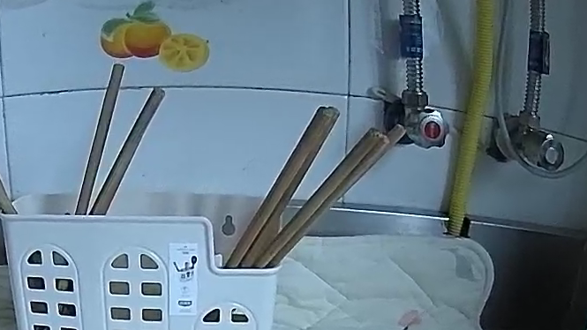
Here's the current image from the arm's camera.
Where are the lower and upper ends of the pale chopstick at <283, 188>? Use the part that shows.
<232, 269> and <333, 107>
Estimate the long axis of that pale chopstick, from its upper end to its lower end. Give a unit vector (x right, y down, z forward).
x=-0.46, y=0.74, z=0.48
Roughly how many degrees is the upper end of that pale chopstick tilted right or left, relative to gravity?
Right by 26°.
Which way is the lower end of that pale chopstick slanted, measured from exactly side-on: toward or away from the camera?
Away from the camera.
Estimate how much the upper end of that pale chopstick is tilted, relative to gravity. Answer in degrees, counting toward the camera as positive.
23
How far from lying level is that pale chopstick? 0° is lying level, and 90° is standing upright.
57°.
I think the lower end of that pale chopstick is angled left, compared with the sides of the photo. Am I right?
Yes.
